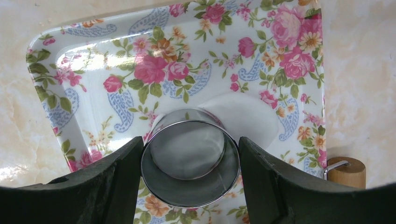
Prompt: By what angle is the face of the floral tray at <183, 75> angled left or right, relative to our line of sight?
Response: right by 5 degrees

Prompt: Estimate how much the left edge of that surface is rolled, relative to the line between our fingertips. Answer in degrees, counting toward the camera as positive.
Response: 8

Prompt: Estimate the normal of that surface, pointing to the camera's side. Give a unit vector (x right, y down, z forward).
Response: (0.16, 0.24, -0.96)

